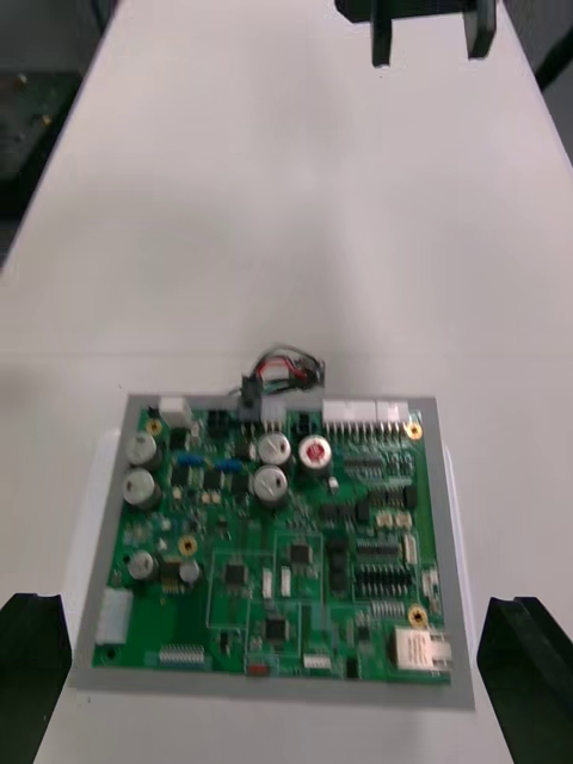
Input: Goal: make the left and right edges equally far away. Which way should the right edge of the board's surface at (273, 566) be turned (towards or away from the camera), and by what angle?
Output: turn it away from the camera by 4°
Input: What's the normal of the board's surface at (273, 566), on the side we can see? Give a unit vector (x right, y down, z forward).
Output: (-0.05, -0.46, -0.89)
